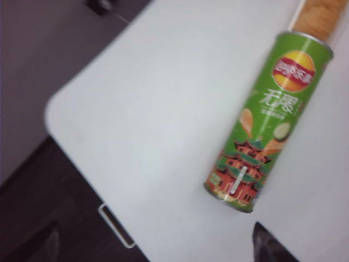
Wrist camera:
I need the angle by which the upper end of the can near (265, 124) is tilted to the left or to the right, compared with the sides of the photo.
right by 26°
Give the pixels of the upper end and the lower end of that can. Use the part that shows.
(308, 34) and (227, 203)
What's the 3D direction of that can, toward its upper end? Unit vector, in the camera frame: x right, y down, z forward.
x=0.39, y=-0.91, z=-0.12
